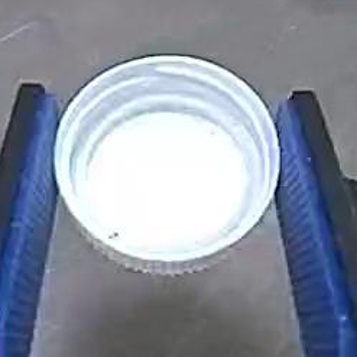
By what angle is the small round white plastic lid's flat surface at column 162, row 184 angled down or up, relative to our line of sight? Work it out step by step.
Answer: Normal (right, down, forward): (0.12, -0.30, -0.94)
Result: up by 17°
